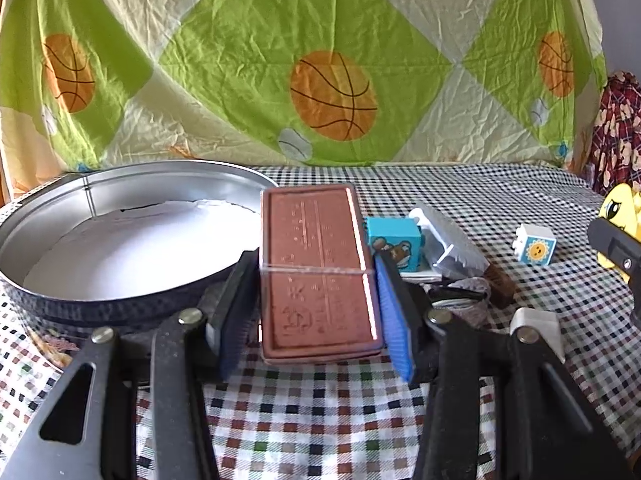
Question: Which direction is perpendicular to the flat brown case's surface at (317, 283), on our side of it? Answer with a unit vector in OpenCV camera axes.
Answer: [0.04, -0.51, -0.86]

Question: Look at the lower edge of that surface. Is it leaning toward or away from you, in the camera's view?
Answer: toward

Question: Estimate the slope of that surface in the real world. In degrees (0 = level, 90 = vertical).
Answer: 29°

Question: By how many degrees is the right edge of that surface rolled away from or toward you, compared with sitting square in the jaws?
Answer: 1° away

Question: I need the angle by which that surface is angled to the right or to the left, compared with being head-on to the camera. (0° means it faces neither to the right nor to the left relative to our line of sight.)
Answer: 2° right

